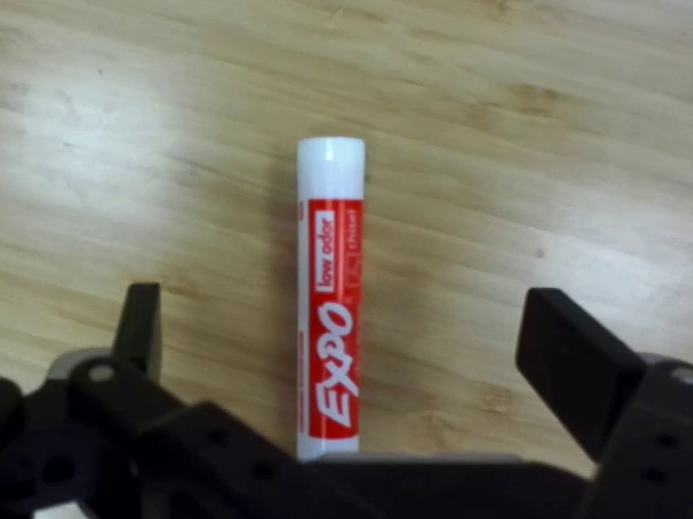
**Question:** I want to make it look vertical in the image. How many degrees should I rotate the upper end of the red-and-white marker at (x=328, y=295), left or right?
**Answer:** Turn it left by 1 degree

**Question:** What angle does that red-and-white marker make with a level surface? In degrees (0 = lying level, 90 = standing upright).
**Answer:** 5 degrees

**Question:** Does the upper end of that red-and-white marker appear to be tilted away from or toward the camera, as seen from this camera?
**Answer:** Toward the camera

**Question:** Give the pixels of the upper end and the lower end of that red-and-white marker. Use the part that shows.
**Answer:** (x=332, y=137) and (x=325, y=461)

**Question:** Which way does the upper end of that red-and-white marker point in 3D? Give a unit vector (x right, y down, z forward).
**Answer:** (0.03, -0.99, -0.14)

